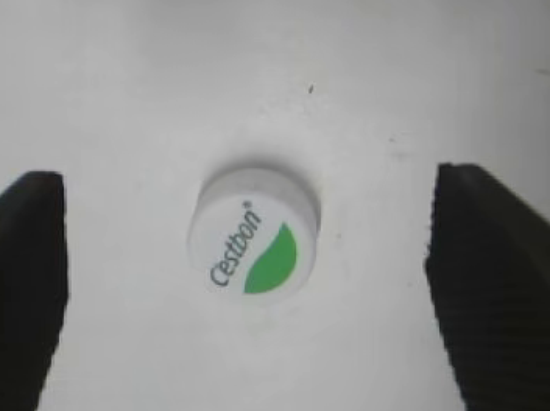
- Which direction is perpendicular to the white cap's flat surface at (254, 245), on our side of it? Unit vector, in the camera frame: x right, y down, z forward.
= (-0.17, 0.31, -0.93)
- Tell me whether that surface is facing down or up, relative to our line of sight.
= Down.
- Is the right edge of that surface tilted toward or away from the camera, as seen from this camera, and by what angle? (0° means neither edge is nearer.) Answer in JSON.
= {"direction": "toward", "degrees": 12}
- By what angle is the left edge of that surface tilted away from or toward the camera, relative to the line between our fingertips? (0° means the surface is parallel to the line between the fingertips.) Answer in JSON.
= {"direction": "away", "degrees": 13}
